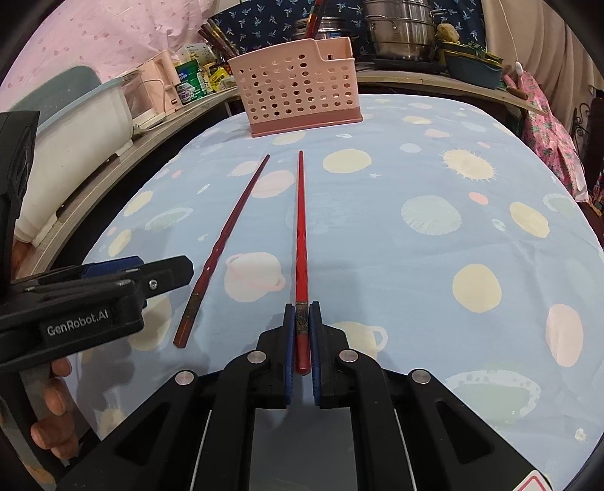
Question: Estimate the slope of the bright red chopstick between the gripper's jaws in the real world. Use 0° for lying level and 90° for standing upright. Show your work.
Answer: Ends: upper [300, 150]; lower [303, 374]
Axis, lower to upper (right, down, forward): x=-0.01, y=-0.70, z=0.71
Up: x=-0.21, y=-0.67, z=-0.72
Result: 2 deg

